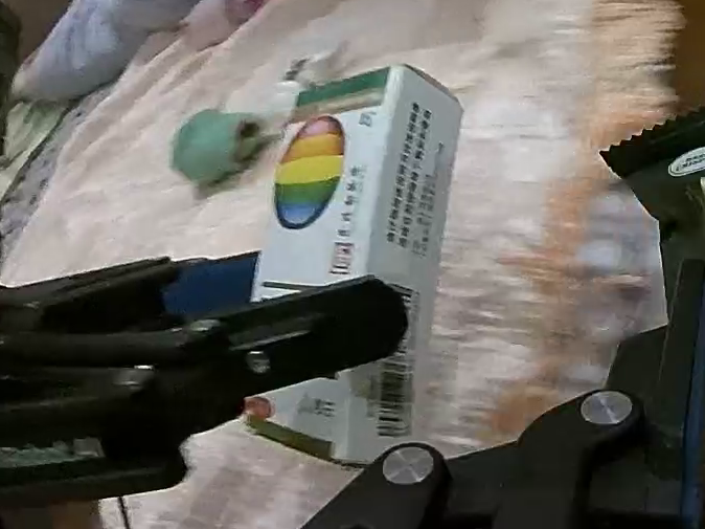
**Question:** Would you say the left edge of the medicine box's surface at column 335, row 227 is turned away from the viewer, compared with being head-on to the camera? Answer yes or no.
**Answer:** yes

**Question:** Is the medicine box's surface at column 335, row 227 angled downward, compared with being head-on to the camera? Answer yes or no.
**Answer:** no

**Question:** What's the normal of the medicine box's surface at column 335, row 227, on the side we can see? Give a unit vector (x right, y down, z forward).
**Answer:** [-0.76, -0.22, -0.61]

